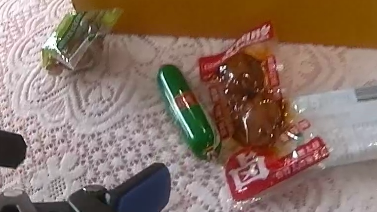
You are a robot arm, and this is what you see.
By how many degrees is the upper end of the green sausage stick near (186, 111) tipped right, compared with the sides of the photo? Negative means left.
-28
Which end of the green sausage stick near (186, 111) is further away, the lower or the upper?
upper
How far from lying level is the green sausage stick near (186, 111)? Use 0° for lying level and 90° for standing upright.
3 deg
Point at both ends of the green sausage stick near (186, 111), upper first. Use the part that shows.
(163, 65) and (211, 156)
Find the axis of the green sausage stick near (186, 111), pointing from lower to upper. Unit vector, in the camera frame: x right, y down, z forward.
x=-0.37, y=-0.68, z=0.64
